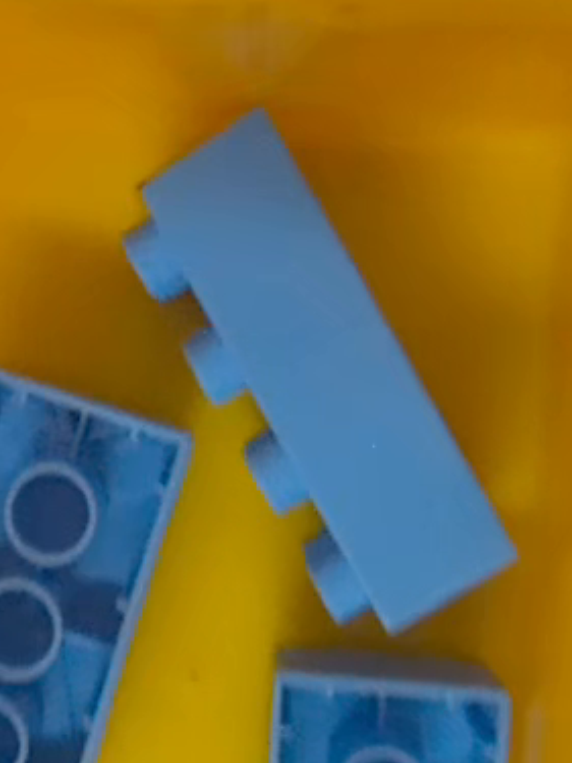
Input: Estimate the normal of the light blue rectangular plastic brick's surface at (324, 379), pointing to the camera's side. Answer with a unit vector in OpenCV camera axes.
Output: x=-0.01, y=0.03, z=-1.00
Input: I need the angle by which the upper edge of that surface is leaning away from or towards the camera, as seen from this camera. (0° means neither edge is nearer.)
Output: 2 degrees towards the camera
